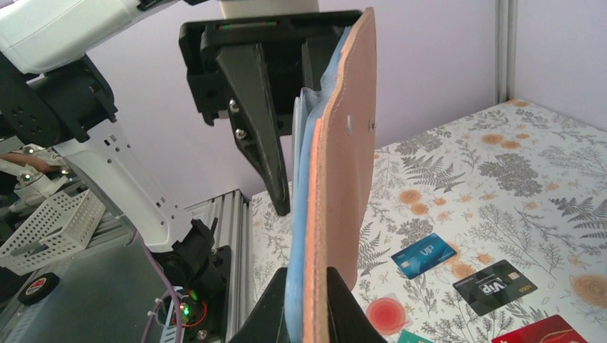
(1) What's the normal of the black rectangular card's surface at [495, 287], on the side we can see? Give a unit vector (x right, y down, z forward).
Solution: (-0.32, -0.80, -0.52)
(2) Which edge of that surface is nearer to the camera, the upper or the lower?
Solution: the lower edge
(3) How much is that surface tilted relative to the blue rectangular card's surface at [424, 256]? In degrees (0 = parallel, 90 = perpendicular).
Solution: 0 degrees
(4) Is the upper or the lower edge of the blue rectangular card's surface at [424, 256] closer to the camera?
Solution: the lower edge
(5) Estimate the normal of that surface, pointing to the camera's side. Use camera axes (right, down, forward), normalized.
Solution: (-0.31, -0.80, -0.52)
